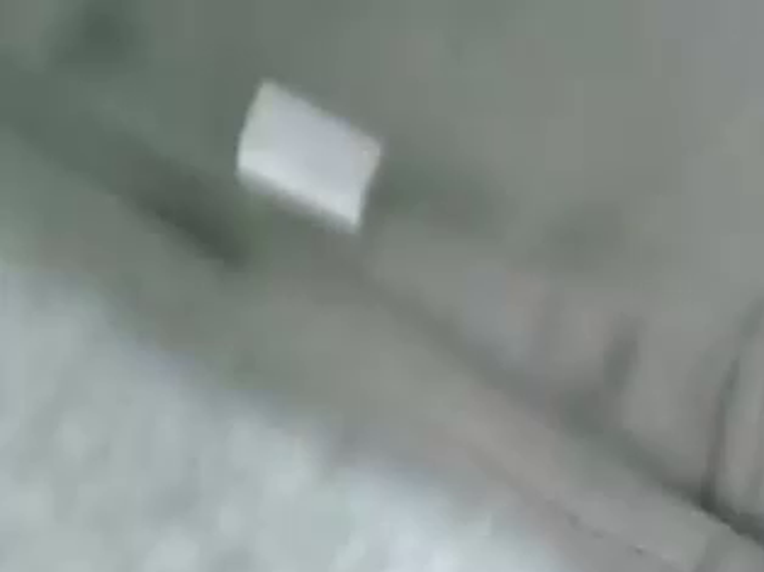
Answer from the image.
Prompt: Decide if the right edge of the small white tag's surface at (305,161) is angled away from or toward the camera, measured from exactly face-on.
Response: Toward the camera.

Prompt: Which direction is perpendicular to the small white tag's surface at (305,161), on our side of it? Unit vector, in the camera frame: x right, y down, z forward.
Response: (-0.33, 0.21, -0.92)

